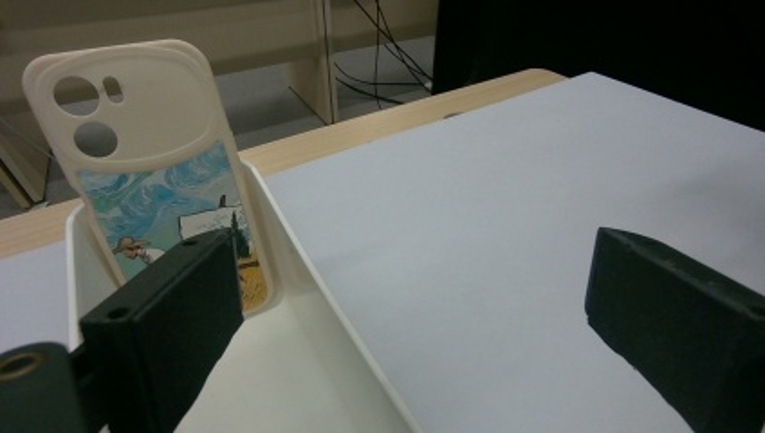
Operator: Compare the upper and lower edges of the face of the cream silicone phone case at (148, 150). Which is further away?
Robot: Lower
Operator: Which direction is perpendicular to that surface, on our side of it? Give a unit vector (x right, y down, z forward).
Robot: x=0.42, y=0.33, z=-0.84
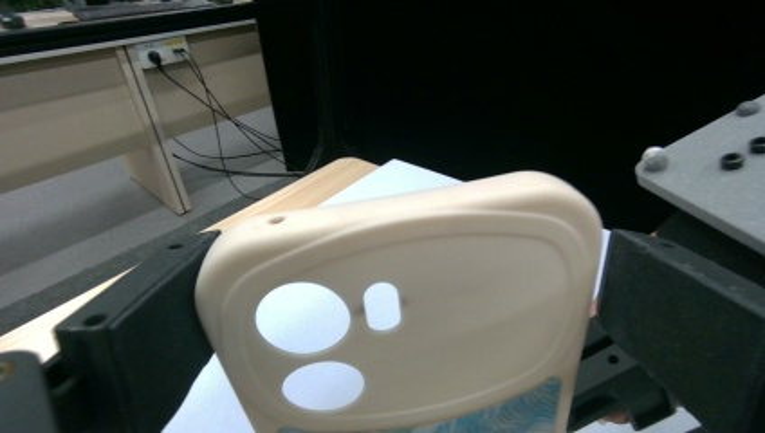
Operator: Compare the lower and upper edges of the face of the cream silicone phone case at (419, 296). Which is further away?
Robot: Lower
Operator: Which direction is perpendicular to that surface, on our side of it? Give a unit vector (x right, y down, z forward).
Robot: x=0.10, y=0.38, z=-0.92
